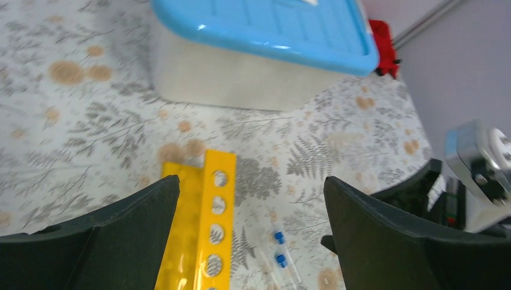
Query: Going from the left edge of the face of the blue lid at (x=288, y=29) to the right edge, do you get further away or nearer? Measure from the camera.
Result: further away
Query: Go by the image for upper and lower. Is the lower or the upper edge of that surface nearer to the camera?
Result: lower
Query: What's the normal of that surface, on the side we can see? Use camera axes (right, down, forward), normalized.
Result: x=0.45, y=-0.42, z=-0.79
